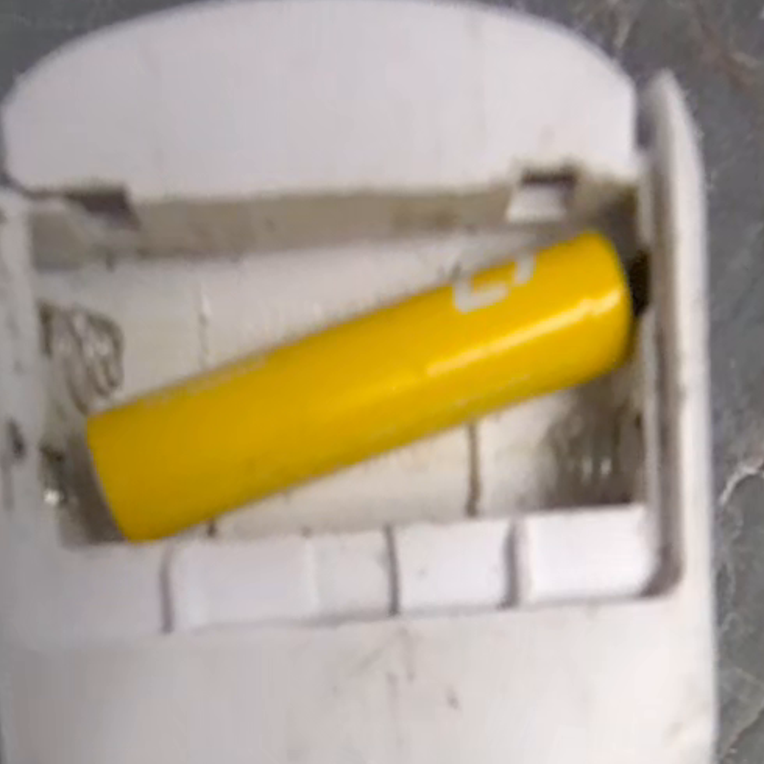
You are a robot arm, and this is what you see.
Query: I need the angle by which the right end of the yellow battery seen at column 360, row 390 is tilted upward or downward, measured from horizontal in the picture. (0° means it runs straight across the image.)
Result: 22° up
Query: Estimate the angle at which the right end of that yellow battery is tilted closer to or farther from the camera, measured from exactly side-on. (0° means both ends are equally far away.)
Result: 4° farther
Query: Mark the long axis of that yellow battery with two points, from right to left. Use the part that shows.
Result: column 630, row 282 and column 99, row 494
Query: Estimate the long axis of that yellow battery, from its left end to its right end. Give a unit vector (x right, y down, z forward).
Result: [0.94, -0.33, 0.08]
